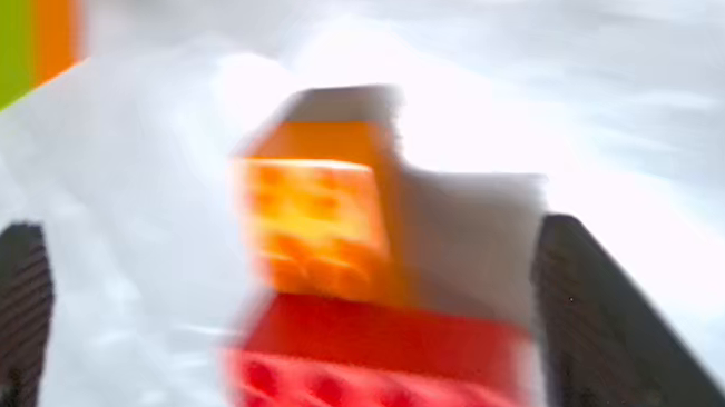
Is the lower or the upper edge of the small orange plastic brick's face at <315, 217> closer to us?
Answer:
the upper edge
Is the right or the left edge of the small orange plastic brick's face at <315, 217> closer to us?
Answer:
the right edge
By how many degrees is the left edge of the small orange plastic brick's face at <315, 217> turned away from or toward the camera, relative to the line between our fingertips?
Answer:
away from the camera by 24°
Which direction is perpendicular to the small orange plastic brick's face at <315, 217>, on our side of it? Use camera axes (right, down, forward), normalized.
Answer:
(-0.31, 0.48, -0.82)
